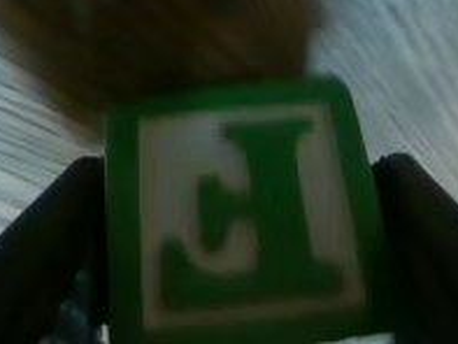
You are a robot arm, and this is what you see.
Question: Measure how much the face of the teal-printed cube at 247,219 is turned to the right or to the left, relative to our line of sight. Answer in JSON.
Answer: {"direction": "right", "degrees": 2}

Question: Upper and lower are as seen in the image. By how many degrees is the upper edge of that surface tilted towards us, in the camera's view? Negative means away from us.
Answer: -7

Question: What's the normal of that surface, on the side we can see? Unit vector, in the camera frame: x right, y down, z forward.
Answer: [0.02, -0.17, -0.99]

